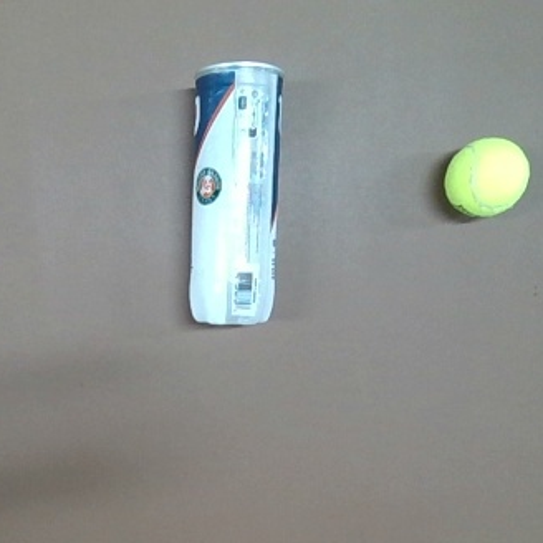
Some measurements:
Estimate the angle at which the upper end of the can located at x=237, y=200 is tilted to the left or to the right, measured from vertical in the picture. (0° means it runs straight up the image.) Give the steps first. Ends: upper x=241, y=62; lower x=233, y=324
Result: right by 2°
